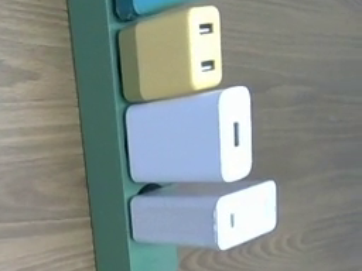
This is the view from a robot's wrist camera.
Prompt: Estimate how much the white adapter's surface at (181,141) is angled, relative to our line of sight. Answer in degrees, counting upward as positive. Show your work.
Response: Normal (right, down, forward): x=-0.57, y=0.15, z=-0.81
Result: -11

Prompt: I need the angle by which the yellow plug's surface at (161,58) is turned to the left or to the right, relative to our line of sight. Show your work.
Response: Normal (right, down, forward): x=-0.54, y=0.13, z=-0.83
Result: Left by 34°

